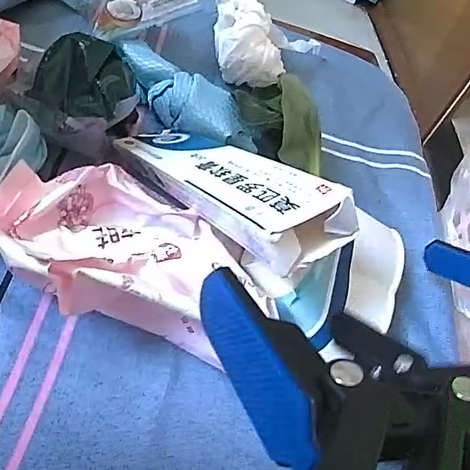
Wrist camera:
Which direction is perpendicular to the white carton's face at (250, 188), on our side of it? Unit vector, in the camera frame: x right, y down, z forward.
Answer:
x=0.02, y=-0.82, z=-0.57
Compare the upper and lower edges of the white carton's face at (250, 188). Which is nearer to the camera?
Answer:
The lower edge
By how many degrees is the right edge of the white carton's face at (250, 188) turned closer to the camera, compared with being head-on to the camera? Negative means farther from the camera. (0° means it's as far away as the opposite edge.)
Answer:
-1
